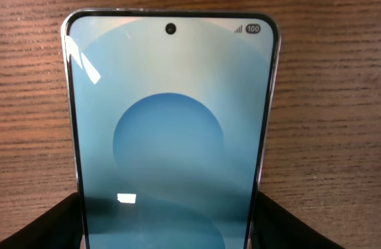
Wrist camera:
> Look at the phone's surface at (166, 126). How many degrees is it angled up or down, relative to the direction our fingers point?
Up by 11 degrees.
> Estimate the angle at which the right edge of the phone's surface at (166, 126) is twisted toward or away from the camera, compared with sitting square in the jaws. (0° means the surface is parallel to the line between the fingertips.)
Away by 1 degree.
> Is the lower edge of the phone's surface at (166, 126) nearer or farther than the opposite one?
Farther.
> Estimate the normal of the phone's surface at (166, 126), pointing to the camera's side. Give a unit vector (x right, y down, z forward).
(0.12, 0.25, -0.96)
